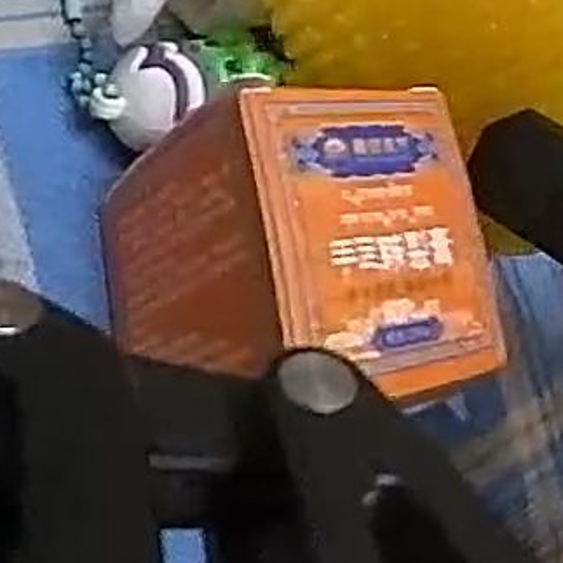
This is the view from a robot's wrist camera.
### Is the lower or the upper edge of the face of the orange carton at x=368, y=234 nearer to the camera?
The lower edge

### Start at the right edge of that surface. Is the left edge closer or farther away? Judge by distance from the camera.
Closer

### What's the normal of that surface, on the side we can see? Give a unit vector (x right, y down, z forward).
[0.61, -0.28, -0.74]

